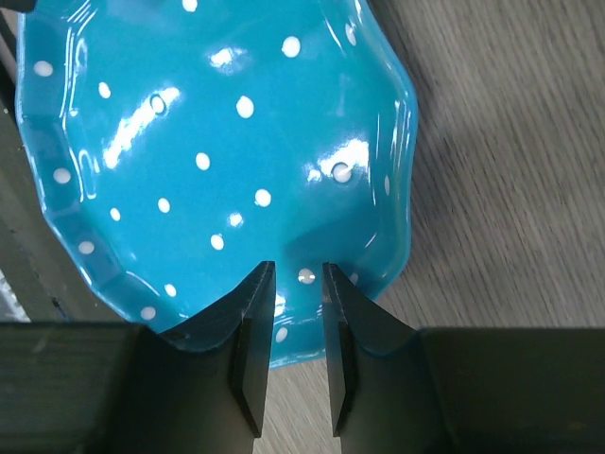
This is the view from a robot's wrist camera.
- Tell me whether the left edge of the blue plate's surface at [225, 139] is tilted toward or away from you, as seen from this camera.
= Away
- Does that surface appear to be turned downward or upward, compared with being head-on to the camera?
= Down
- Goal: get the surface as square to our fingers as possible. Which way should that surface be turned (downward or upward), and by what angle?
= Turn it down by 30°
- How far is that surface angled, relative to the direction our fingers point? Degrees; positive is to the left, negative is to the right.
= 27
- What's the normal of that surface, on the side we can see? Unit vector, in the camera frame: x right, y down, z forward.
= [-0.40, 0.32, -0.86]
